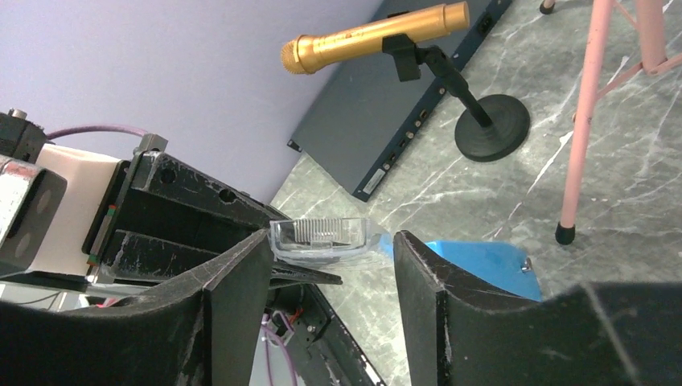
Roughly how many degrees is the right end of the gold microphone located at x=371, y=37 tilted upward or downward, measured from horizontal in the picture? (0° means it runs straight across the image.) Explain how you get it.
Ends: right x=468, y=11; left x=282, y=62
Result: 15 degrees up
